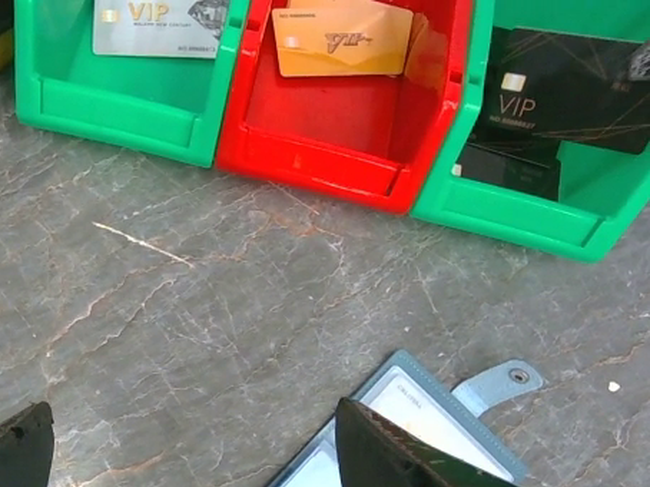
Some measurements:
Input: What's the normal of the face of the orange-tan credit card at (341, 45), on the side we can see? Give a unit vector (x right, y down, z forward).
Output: x=0.26, y=-0.34, z=-0.90
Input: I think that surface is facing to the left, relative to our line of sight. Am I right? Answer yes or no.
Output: no
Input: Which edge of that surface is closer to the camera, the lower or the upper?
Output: the lower edge
